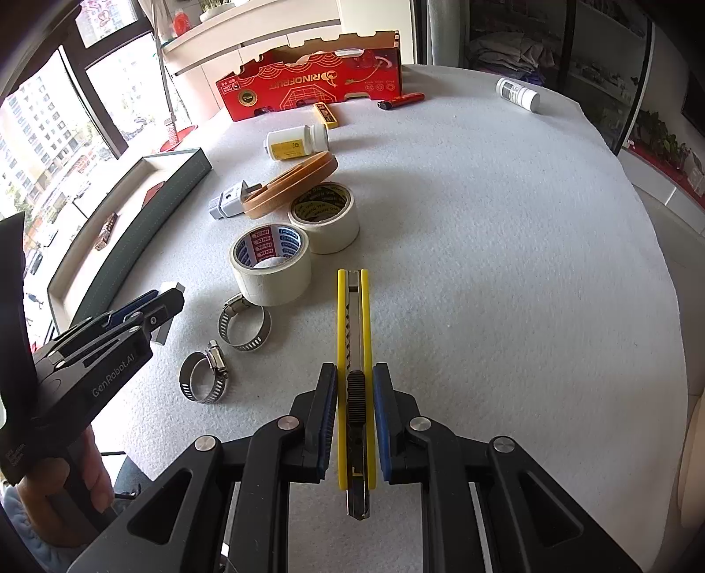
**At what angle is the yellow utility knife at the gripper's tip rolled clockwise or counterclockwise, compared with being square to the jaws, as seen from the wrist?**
Counterclockwise by 1 degree.

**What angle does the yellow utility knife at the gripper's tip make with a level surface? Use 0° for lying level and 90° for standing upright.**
1 degree.

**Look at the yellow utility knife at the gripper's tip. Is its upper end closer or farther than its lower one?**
Farther.

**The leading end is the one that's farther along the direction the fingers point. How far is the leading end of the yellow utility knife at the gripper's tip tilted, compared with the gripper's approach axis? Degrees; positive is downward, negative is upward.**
-47

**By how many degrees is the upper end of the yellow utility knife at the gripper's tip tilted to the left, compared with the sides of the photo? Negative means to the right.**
1

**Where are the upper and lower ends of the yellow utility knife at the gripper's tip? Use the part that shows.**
x=353, y=268 and x=356, y=519

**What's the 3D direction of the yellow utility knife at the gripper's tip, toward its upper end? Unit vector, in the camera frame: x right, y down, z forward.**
[0.00, -0.86, 0.51]

